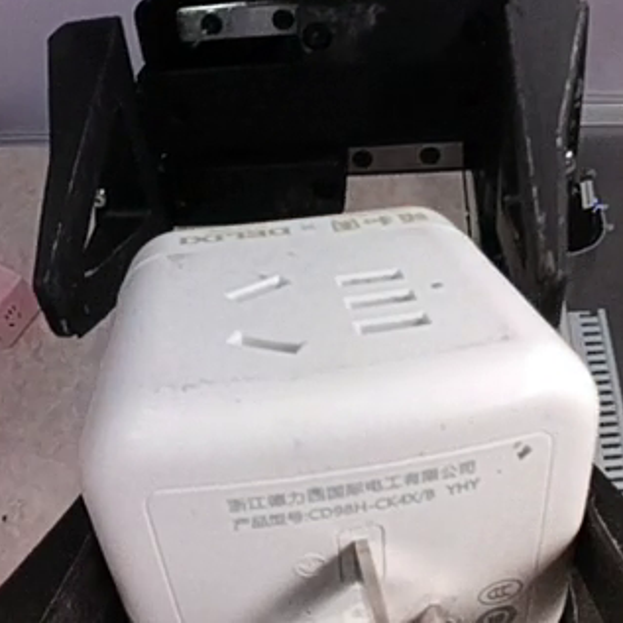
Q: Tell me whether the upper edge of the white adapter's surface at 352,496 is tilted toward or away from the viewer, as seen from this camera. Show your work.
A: Normal (right, down, forward): (0.10, 0.39, -0.92)
Result: Toward the viewer
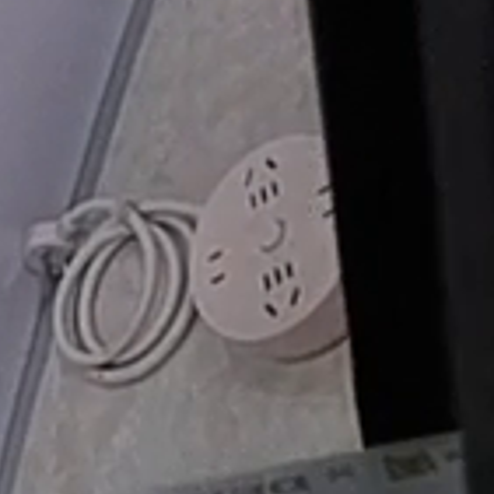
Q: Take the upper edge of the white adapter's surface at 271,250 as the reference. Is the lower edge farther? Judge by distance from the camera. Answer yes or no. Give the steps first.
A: Normal (right, down, forward): (-0.64, -0.35, -0.68)
Result: No
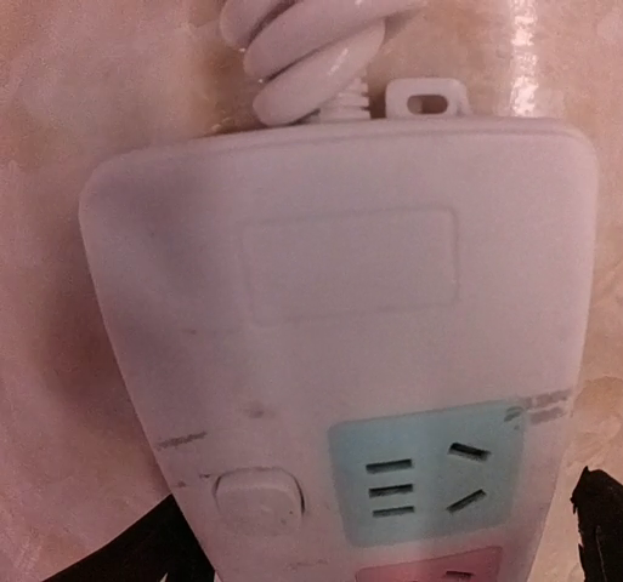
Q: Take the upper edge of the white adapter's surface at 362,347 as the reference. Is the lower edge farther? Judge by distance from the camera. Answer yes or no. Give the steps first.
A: Normal (right, down, forward): (-0.04, 0.32, -0.95)
Result: Yes
